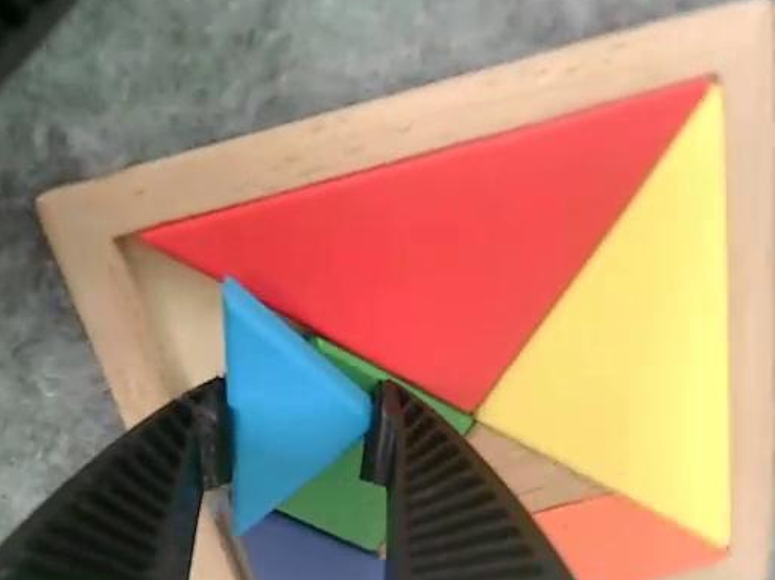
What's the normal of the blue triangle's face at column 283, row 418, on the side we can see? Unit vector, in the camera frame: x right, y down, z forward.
(0.03, 0.37, -0.93)
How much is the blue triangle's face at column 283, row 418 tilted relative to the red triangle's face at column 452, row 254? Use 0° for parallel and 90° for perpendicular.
11°
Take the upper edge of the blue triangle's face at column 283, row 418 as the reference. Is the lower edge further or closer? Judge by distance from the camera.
Further
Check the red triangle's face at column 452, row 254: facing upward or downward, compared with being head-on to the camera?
Down
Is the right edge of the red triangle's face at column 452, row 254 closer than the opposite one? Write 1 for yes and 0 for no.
0
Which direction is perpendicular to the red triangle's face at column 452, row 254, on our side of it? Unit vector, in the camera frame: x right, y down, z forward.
(0.22, 0.33, -0.92)
